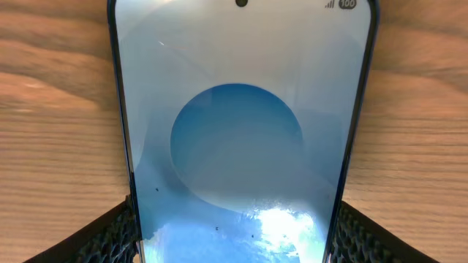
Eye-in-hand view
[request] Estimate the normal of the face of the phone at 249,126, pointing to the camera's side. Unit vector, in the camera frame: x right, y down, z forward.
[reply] [0.01, 0.27, -0.96]
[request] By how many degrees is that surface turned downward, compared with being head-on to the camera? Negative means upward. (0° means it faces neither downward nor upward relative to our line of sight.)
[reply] 15
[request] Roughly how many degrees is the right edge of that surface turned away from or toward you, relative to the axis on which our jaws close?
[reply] 1° away
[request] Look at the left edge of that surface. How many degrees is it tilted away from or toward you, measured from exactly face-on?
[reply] 4° toward
